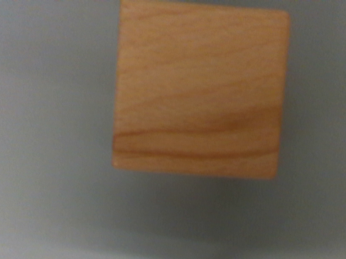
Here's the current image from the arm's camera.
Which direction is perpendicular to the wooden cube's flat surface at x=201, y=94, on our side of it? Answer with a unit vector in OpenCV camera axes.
x=-0.03, y=-0.03, z=-1.00
